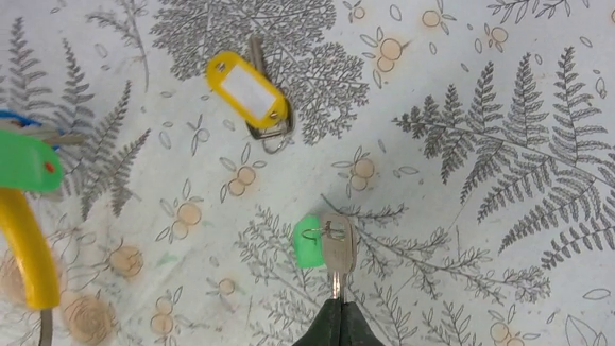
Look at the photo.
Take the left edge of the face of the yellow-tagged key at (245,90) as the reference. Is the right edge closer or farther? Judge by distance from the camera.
Closer

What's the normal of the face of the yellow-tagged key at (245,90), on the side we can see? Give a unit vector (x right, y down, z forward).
x=-0.29, y=-0.18, z=-0.94

